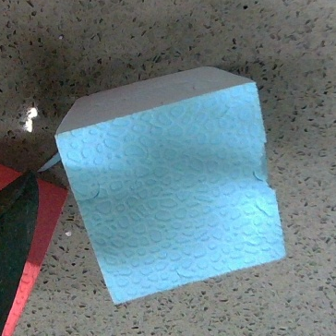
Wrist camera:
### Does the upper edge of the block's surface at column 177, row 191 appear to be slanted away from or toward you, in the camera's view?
toward

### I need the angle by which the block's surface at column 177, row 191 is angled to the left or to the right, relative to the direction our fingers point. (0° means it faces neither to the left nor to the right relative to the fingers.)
right by 4°

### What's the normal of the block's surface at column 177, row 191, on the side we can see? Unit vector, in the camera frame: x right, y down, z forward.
[0.12, 0.33, -0.94]

